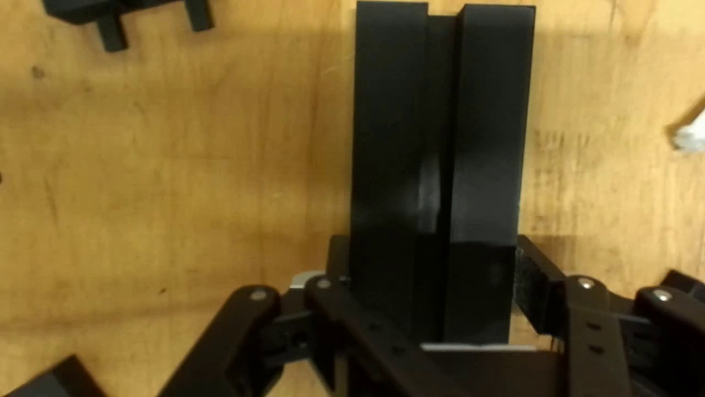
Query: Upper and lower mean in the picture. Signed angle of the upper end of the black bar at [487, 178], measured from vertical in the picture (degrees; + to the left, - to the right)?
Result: -4
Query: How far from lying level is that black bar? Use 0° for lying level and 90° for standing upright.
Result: 0 deg
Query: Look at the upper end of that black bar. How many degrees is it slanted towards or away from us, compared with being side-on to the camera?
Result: towards us by 6 deg
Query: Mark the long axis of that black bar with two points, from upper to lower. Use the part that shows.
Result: [500, 2] and [475, 344]
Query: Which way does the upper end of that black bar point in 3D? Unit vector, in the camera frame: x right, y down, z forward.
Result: [0.02, -0.99, -0.14]
